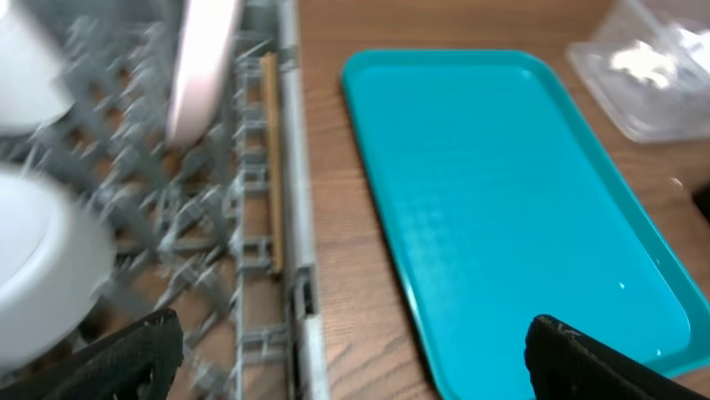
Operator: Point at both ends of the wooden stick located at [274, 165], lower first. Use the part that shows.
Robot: [279, 272] and [268, 52]
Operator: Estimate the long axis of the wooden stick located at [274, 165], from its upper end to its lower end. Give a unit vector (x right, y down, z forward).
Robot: (0.16, 0.85, -0.51)
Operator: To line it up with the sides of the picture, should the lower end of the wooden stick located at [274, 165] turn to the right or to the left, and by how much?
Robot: Turn it 3° left
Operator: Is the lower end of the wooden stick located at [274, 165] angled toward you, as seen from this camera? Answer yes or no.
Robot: Yes
